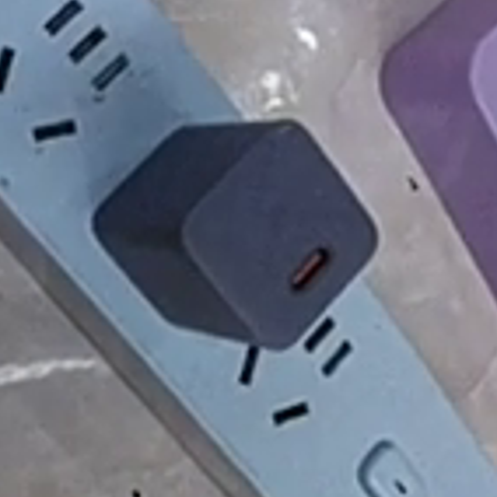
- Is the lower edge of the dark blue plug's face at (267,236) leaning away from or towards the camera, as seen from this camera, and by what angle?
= Away from the camera by 3 degrees.
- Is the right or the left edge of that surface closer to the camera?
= The left edge.
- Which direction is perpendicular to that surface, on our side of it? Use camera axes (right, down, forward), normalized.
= (0.49, 0.05, -0.87)
